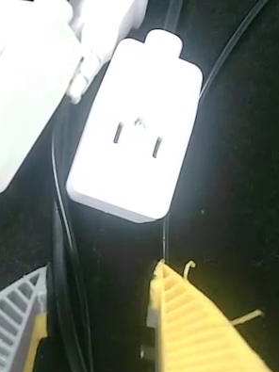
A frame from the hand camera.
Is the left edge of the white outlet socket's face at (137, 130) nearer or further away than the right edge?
nearer
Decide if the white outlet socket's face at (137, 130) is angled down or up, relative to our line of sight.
up
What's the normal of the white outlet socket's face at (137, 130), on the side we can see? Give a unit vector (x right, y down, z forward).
x=0.25, y=-0.18, z=-0.95
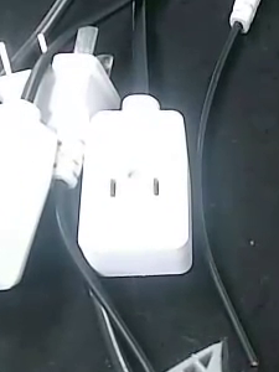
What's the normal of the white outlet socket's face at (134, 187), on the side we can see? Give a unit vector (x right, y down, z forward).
x=-0.15, y=-0.53, z=-0.83
